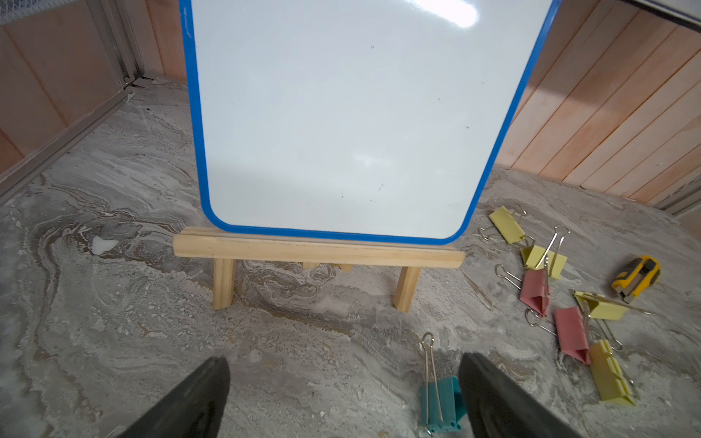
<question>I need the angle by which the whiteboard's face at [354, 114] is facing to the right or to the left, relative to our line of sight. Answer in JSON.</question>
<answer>{"direction": "right", "degrees": 10}</answer>
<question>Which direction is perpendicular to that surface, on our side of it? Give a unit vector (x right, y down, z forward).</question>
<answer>(0.15, 0.45, -0.88)</answer>
